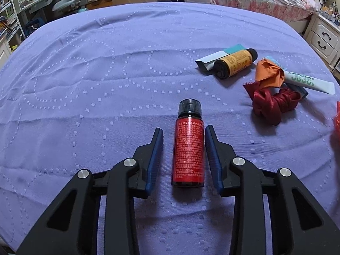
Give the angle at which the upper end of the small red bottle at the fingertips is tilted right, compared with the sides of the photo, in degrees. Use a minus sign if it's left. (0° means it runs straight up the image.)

1

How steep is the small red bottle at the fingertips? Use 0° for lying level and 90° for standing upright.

0 deg

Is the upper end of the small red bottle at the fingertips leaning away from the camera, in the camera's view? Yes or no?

yes

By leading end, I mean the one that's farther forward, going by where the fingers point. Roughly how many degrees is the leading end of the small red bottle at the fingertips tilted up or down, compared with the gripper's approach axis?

up by 35 deg

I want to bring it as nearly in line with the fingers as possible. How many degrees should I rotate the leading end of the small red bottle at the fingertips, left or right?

turn it left by 2 deg

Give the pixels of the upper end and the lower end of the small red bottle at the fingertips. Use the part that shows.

(188, 98) and (187, 187)

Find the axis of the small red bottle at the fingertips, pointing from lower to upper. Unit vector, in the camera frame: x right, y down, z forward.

[0.07, -0.89, 0.45]

